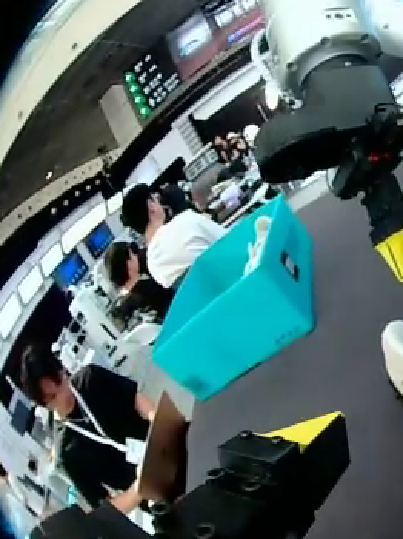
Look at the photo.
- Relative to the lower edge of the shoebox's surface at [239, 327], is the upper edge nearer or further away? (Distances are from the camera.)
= nearer
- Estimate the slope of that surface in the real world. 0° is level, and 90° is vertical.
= 89 degrees
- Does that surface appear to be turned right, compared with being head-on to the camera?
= no
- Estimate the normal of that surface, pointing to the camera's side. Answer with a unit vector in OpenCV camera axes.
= [-0.25, 0.49, -0.83]
